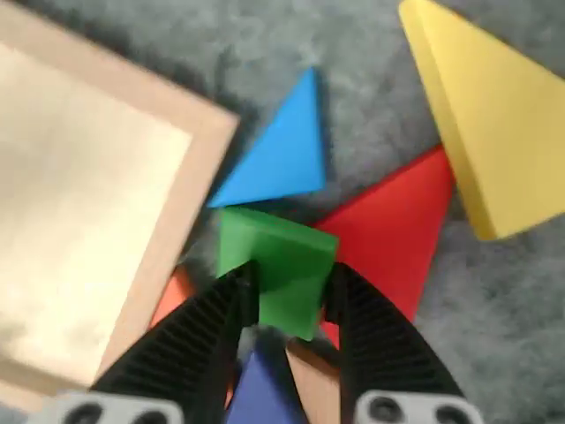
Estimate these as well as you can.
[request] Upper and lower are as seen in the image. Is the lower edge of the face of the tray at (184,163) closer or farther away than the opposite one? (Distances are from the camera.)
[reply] farther away
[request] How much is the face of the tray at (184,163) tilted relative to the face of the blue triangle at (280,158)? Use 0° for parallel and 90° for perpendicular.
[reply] 2°
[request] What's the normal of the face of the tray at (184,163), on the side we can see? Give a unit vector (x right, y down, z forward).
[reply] [-0.01, 0.32, -0.95]
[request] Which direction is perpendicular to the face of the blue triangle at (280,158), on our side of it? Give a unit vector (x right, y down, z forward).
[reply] [0.02, 0.31, -0.95]
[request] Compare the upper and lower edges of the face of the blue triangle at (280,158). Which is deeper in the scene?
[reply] lower
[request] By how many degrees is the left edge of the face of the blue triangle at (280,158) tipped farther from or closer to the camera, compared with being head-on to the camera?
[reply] 1° closer
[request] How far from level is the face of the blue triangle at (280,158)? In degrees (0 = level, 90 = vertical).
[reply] 2°
